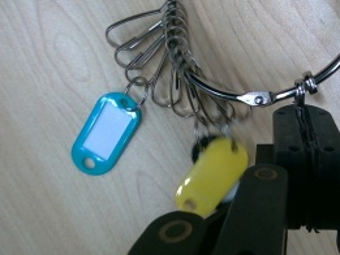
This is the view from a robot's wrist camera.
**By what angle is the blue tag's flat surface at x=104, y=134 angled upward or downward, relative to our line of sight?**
Down by 19°.

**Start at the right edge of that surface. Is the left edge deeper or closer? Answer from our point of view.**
Deeper.

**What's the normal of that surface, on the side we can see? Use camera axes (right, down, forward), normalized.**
(-0.33, 0.27, -0.90)

